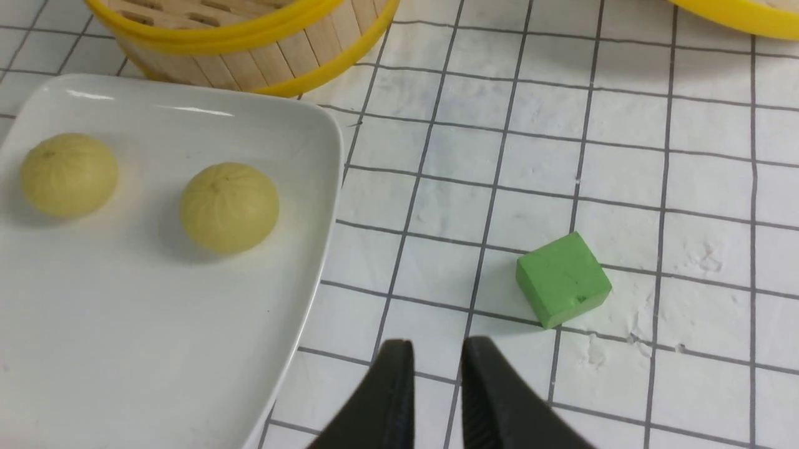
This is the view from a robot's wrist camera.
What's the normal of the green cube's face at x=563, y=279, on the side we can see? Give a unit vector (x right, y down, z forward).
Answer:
[-0.16, -0.38, -0.91]
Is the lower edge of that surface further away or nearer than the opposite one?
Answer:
nearer
